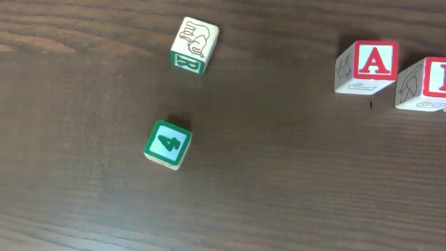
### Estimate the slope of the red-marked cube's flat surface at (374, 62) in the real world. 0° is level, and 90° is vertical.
1°

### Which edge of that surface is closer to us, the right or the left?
The left edge

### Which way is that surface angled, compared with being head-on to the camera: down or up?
Up

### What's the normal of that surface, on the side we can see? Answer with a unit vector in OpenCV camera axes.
(0.14, -0.22, -0.97)

